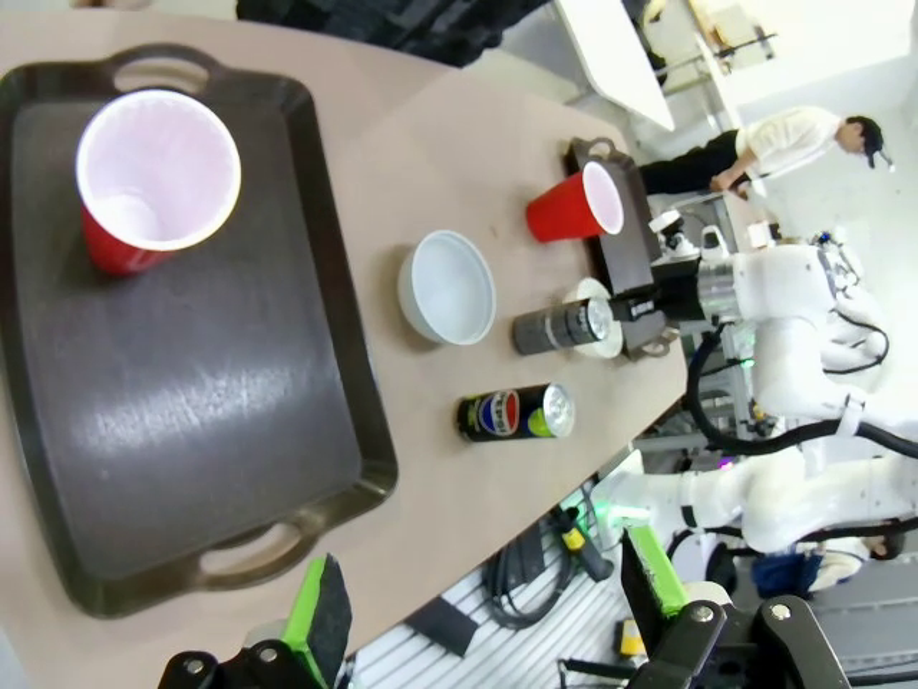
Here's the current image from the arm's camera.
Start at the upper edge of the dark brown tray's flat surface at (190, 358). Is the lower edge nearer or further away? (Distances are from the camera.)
Nearer

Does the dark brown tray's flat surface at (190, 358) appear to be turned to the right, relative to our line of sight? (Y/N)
Y

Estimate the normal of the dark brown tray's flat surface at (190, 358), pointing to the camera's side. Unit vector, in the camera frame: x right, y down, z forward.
x=0.73, y=-0.17, z=-0.67

